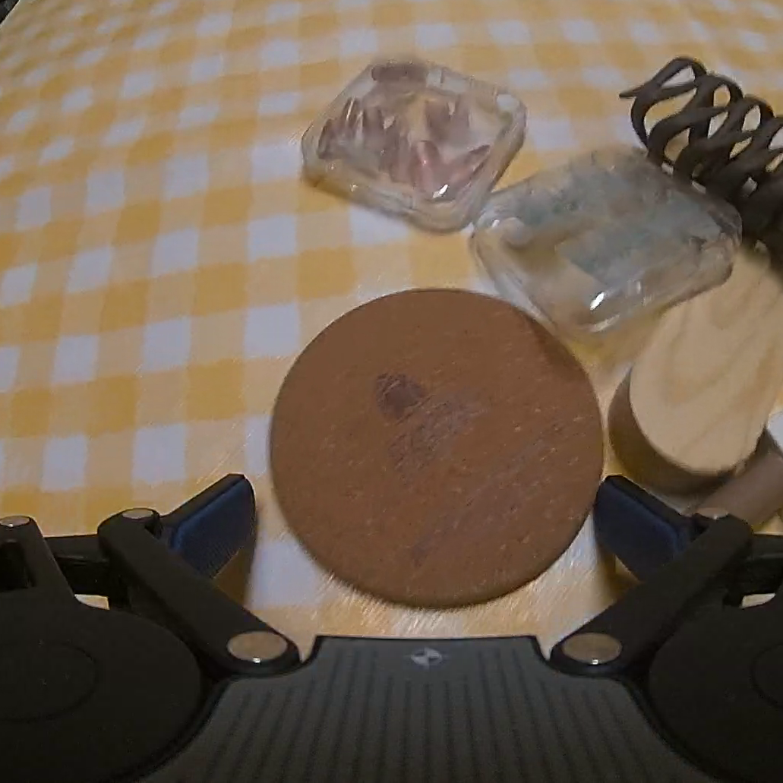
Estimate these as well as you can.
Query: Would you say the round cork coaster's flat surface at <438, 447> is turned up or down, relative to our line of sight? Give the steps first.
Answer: Normal (right, down, forward): (-0.10, -0.37, -0.92)
Result: Up
